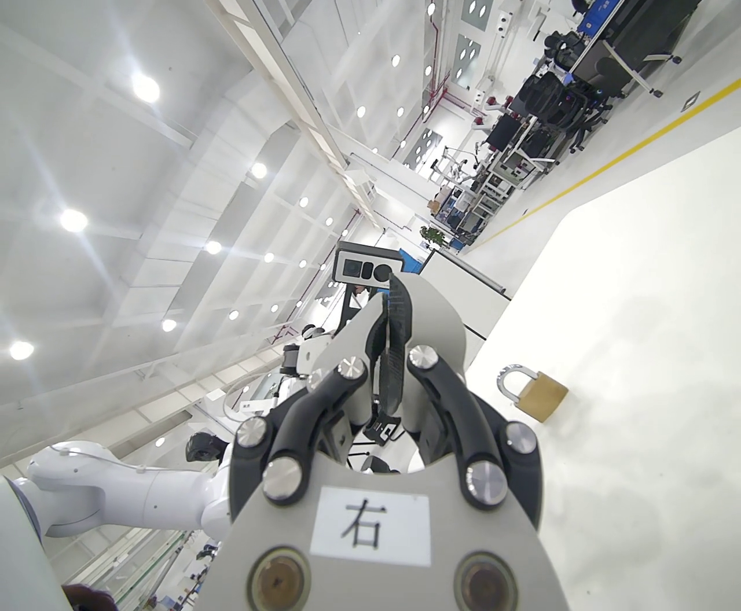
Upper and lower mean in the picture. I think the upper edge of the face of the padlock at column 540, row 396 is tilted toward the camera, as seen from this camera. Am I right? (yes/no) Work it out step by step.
Normal (right, down, forward): x=-0.27, y=0.13, z=-0.95
Result: Yes
